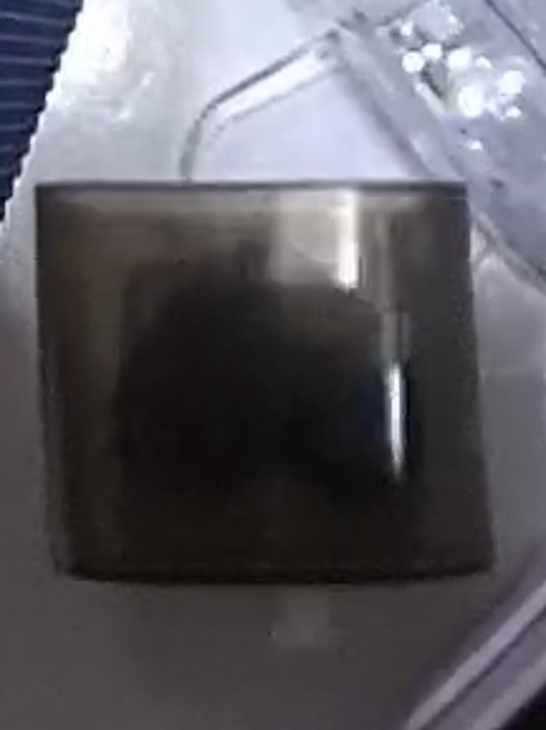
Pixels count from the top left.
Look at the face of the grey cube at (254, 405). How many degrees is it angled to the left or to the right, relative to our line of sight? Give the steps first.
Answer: Normal (right, down, forward): [-0.14, -0.01, -0.99]
Result: 9° left
